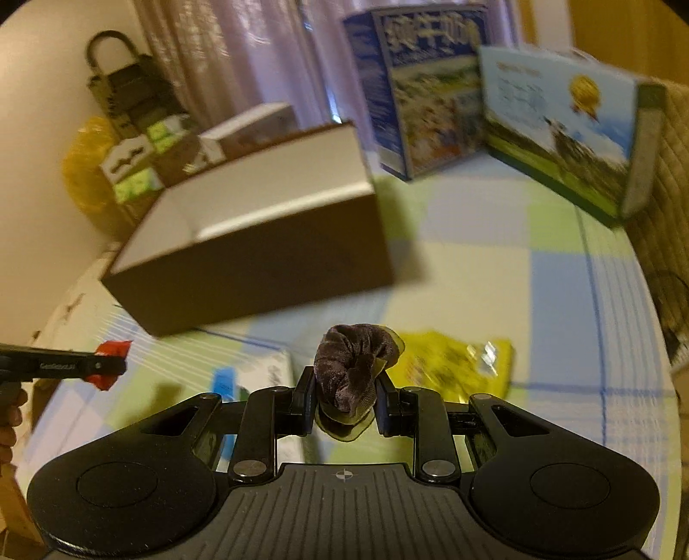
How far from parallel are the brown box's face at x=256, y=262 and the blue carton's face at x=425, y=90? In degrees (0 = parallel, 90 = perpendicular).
22°.
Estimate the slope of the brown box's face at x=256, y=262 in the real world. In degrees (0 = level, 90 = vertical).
89°.
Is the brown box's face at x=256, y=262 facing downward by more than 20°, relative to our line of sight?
Yes.
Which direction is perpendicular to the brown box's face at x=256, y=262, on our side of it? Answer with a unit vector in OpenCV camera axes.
(0.06, 0.69, -0.72)
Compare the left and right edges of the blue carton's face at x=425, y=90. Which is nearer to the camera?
The left edge.
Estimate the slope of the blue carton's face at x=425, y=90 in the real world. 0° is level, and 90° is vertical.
89°.
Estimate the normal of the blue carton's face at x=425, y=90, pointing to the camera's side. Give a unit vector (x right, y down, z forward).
(0.41, 0.56, -0.72)
